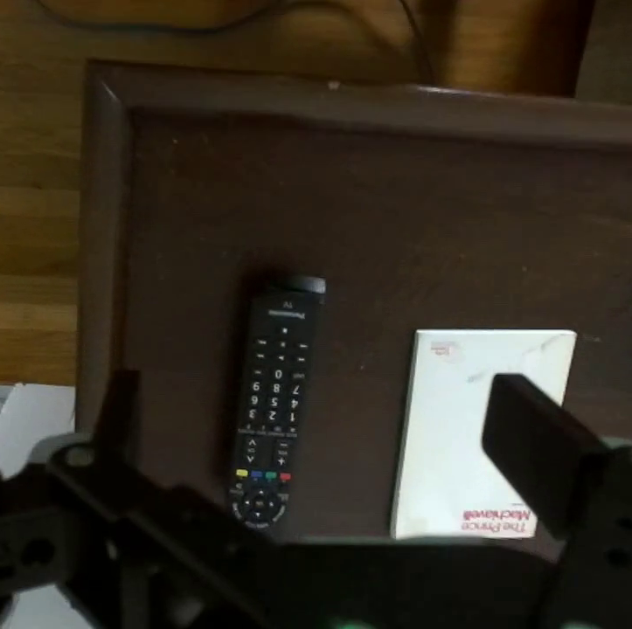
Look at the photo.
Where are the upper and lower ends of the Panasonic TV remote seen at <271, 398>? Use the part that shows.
<291, 273> and <250, 528>

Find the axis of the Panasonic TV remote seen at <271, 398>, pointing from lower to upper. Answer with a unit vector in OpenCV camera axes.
x=0.16, y=-0.96, z=-0.21

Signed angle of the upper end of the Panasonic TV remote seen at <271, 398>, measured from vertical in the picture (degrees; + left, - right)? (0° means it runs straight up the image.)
-9

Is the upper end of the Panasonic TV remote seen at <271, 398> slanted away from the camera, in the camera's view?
No.

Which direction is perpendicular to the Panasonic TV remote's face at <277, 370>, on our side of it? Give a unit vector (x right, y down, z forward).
x=0.13, y=0.27, z=-0.95

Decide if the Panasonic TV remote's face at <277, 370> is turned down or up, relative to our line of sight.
Down.

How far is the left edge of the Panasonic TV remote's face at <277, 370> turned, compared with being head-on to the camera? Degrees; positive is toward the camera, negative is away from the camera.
5

